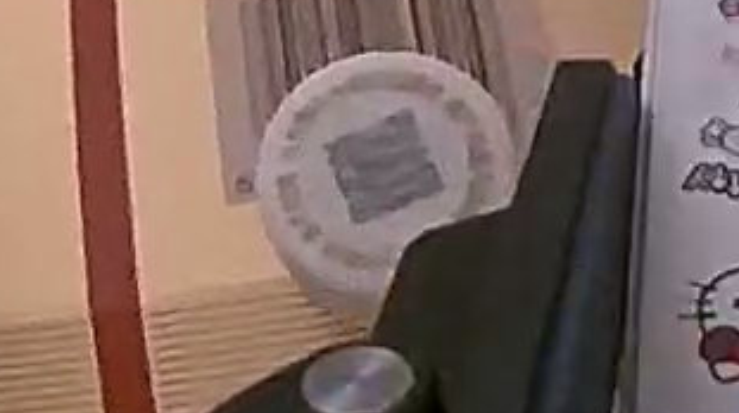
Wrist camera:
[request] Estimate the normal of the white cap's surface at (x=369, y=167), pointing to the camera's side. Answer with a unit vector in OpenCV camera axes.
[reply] [-0.21, -0.33, -0.92]
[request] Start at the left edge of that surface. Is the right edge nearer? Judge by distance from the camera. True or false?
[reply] True.
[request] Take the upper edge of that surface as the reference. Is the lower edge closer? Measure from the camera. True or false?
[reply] True.
